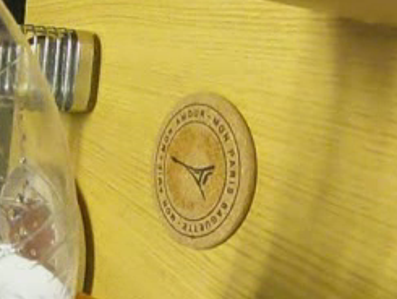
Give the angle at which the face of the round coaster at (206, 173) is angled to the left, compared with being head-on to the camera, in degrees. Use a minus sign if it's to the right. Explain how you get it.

Normal (right, down, forward): (-0.81, -0.07, -0.58)
Result: 53

